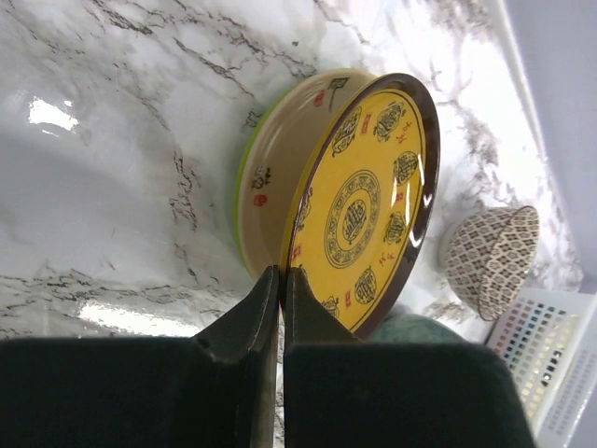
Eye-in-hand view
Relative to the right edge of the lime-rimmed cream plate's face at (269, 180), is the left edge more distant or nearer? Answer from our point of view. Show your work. Normal (right, down, forward): (0.52, 0.28, -0.81)
Result: Nearer.
